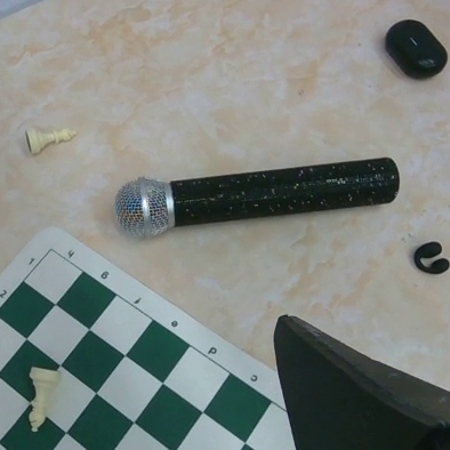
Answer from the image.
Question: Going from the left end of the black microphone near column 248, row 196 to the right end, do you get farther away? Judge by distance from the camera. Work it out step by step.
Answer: Ends: right column 399, row 178; left column 115, row 212
Axis, left to right (right, down, forward): (0.97, -0.11, 0.22)
Result: yes

